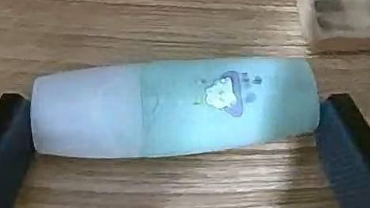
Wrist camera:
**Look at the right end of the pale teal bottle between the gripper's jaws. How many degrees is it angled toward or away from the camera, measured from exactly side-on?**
away by 3 degrees

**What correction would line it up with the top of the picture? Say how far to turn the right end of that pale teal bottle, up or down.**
turn it down by 4 degrees

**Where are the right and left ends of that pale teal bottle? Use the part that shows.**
(318, 95) and (29, 117)

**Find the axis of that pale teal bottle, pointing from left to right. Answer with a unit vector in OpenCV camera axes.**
x=0.99, y=-0.08, z=0.07

